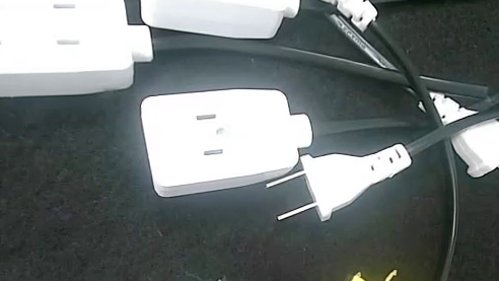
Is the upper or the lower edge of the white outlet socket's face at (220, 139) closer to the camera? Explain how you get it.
Normal (right, down, forward): [0.18, -0.31, -0.93]
Result: The lower edge.

